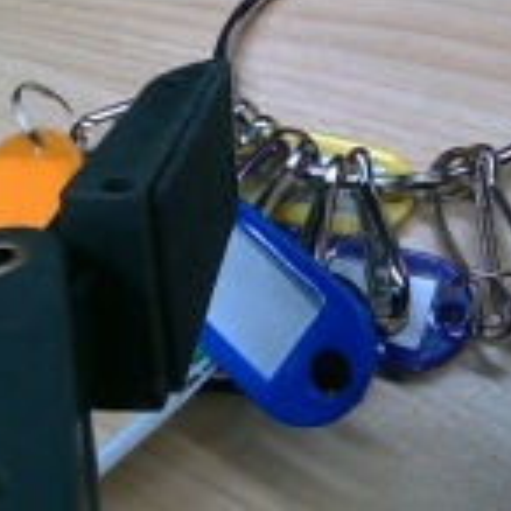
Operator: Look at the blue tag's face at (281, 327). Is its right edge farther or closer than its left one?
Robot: Closer
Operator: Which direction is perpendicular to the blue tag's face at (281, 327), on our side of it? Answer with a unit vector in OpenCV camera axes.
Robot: [-0.33, -0.11, -0.94]
